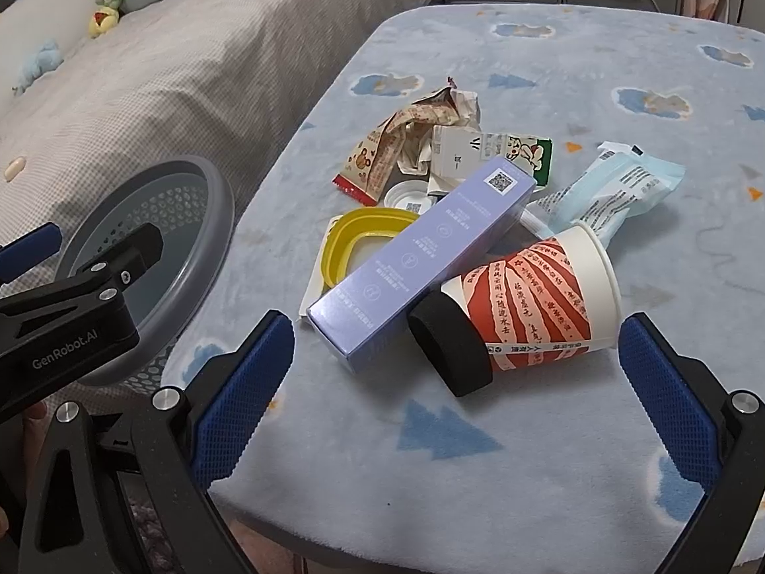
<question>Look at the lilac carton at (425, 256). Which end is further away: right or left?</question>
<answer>Right.</answer>
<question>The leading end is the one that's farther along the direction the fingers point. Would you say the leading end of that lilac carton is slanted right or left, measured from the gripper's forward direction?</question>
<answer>Right.</answer>
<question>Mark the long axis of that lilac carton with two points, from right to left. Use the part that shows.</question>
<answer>(523, 168) and (326, 342)</answer>
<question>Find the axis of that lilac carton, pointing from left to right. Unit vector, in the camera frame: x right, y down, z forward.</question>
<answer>(0.73, -0.64, 0.25)</answer>
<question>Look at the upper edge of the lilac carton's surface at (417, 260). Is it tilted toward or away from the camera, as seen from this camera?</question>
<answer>Away.</answer>
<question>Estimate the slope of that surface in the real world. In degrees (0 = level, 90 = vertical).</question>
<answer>14 deg.</answer>
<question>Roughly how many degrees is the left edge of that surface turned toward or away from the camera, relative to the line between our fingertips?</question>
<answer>Toward by 6 deg.</answer>
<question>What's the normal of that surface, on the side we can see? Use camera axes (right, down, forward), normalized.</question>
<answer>(-0.04, -0.41, -0.91)</answer>
